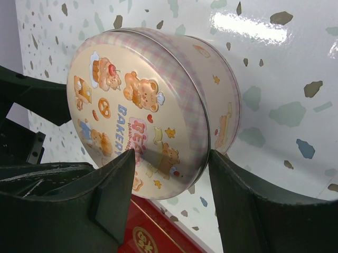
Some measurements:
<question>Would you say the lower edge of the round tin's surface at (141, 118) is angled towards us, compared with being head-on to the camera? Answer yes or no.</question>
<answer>no</answer>
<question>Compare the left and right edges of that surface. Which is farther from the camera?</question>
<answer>left</answer>
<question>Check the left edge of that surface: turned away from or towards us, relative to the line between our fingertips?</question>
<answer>away</answer>
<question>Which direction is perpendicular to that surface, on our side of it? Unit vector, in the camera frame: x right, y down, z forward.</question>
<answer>x=-0.57, y=0.36, z=-0.74</answer>
